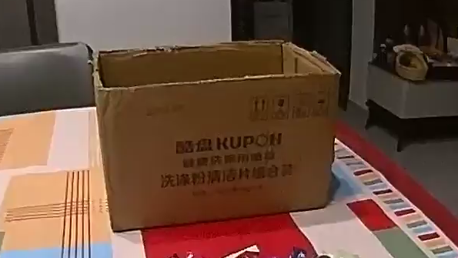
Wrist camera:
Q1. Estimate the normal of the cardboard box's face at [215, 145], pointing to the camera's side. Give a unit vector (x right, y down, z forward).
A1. [0.25, 0.39, -0.89]

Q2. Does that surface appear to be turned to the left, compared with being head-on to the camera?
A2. no

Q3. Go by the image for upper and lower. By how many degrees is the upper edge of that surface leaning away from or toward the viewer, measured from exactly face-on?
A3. toward by 26°

